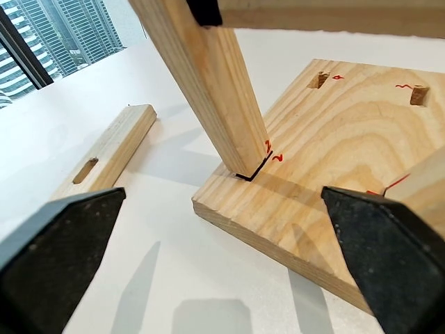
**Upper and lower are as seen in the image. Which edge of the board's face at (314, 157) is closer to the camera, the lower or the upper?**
Lower

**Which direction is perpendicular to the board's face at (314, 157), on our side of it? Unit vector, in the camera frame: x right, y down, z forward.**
(-0.22, -0.65, -0.73)

